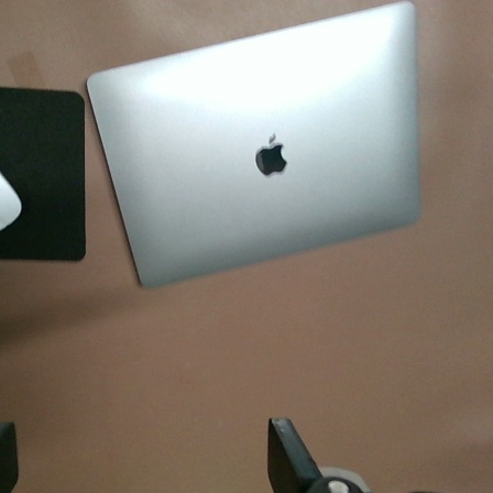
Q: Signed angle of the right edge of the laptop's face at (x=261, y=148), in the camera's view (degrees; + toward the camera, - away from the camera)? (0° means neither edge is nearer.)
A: -17
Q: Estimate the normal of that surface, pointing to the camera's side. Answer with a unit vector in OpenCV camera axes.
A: x=0.27, y=0.29, z=-0.92
